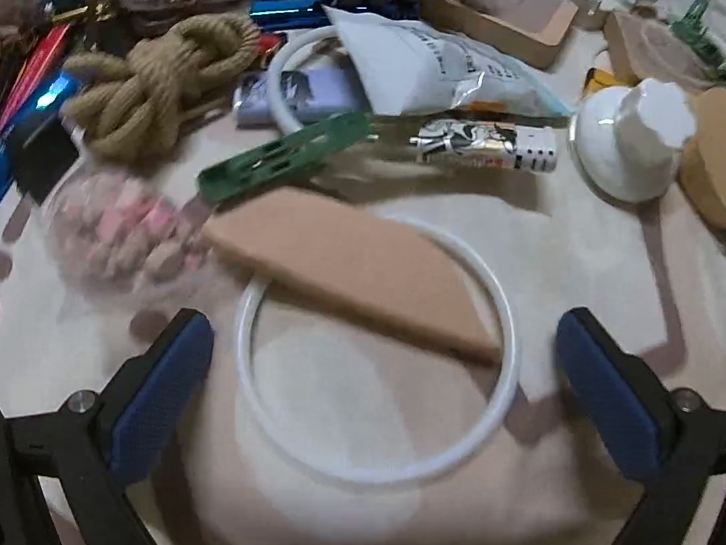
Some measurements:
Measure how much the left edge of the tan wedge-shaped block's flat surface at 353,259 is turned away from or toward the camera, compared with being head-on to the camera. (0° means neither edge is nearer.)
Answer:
toward by 3 deg
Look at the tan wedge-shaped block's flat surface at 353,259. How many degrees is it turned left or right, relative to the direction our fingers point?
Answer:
right by 7 deg
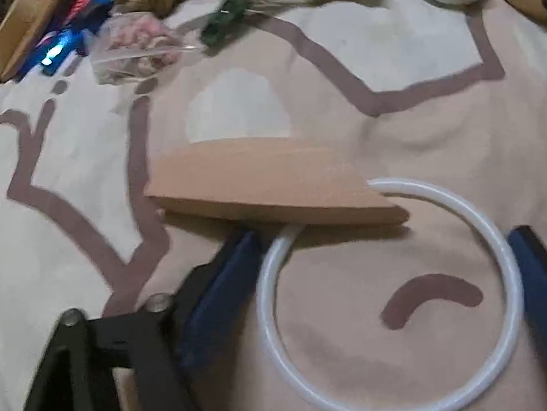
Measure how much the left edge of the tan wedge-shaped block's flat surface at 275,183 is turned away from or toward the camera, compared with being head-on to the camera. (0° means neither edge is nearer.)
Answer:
away by 17 deg
